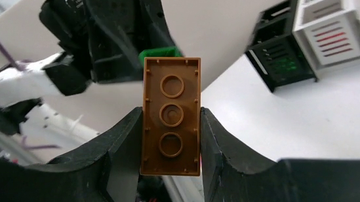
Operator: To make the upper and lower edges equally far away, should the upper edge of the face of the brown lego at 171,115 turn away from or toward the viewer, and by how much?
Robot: turn it toward the viewer by 7 degrees
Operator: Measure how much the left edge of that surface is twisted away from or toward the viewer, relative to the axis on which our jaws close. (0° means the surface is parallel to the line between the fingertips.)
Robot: toward by 1 degree
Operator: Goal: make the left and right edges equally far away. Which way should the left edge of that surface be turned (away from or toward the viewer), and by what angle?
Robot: turn it toward the viewer by 2 degrees
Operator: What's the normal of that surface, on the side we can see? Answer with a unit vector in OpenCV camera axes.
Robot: (0.00, -0.17, -0.98)
